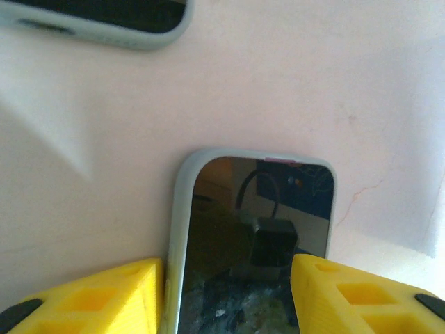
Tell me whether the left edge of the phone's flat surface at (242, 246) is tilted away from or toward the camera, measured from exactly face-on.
Toward the camera.
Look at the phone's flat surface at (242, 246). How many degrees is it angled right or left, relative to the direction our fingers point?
Right by 31 deg.
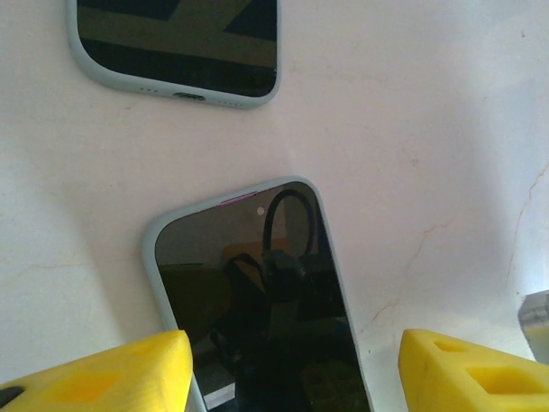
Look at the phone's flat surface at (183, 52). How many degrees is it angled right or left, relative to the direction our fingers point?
Right by 36 deg.
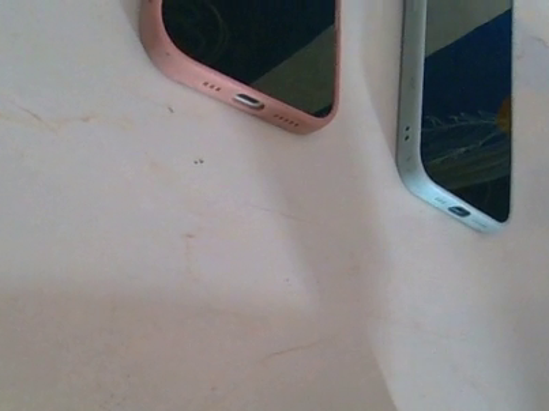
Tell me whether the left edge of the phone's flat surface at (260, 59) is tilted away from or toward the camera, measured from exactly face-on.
Toward the camera.
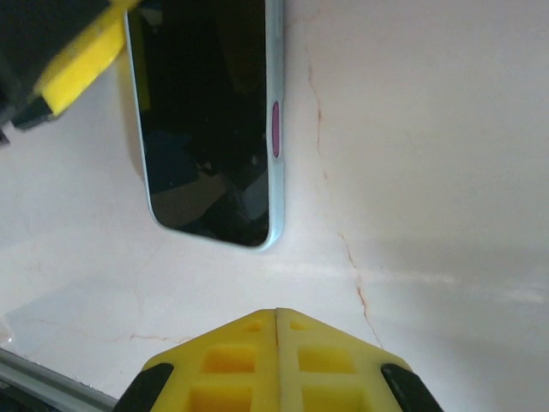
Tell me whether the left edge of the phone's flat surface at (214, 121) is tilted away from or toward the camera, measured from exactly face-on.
Away from the camera.
